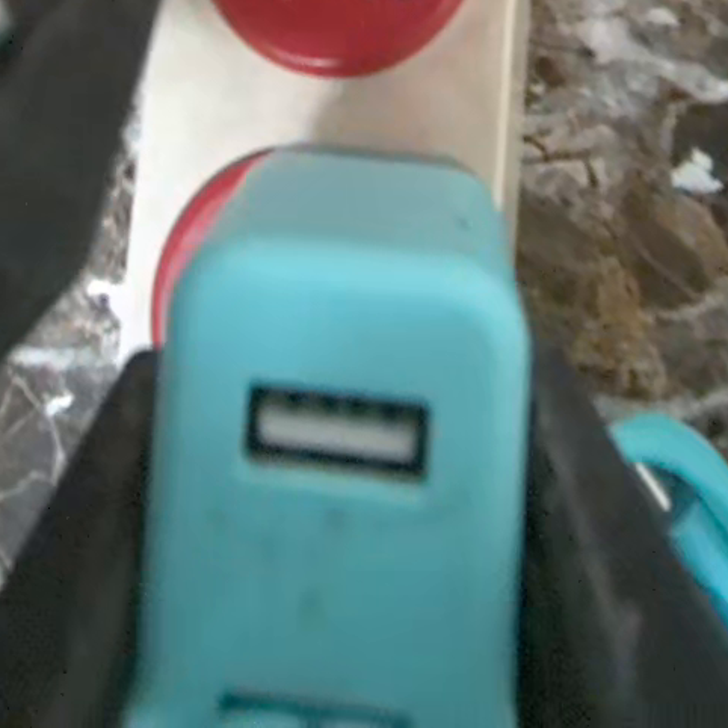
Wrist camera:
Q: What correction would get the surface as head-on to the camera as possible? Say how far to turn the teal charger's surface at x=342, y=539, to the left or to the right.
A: Turn it right by 3°
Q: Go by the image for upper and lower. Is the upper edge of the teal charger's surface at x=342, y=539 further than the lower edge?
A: Nope
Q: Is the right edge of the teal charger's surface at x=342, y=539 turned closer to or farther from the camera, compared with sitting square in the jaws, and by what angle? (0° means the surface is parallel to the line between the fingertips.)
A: Closer by 2°
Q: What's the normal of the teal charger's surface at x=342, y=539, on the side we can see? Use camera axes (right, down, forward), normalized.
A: x=-0.02, y=0.32, z=-0.95
